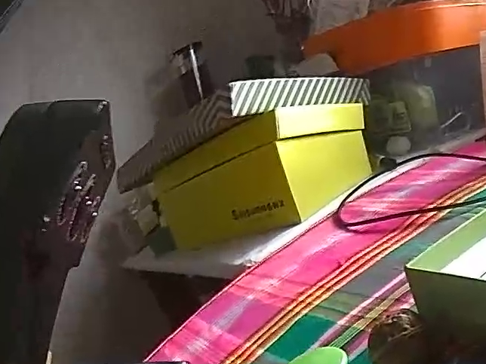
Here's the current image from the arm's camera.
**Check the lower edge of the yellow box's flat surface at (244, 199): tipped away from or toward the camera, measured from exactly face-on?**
away from the camera

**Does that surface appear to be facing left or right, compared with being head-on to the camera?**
left

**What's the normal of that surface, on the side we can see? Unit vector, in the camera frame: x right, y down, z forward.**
x=-0.70, y=0.36, z=-0.62

